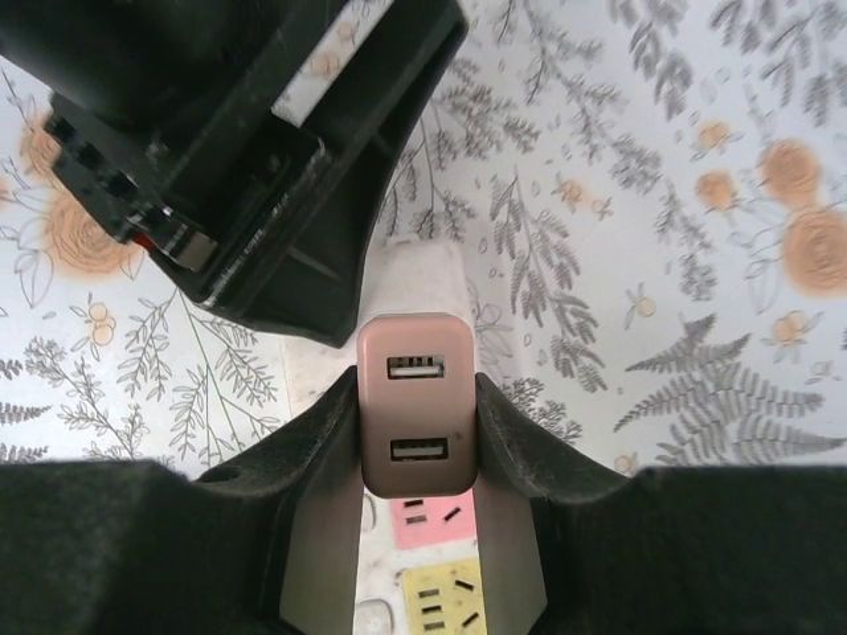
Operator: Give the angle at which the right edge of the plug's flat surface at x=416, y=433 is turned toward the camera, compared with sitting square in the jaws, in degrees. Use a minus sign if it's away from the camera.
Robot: 0
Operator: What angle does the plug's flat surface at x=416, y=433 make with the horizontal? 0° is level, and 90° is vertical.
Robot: 7°
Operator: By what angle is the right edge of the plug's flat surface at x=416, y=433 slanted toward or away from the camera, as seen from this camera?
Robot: 1° toward
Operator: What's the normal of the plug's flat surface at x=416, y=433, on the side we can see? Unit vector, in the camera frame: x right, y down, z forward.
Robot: [0.00, 0.07, -1.00]
